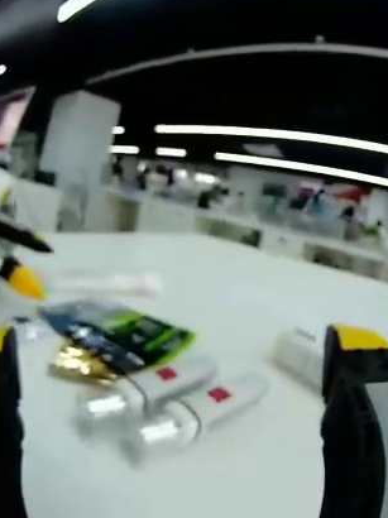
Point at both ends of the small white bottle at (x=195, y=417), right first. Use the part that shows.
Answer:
(x=263, y=376) and (x=122, y=448)
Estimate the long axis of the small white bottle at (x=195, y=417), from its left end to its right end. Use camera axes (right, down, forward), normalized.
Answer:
[0.77, -0.12, 0.63]
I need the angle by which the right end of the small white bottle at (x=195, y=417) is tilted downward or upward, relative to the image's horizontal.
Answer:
up by 27 degrees
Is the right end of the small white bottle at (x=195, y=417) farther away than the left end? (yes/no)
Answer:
yes
